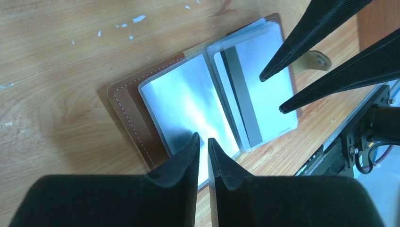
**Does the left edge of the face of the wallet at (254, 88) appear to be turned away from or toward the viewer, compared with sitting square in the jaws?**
toward

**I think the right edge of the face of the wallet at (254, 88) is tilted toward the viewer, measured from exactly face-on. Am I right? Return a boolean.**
false

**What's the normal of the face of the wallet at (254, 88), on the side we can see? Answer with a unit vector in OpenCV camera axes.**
(0.38, 0.14, -0.91)

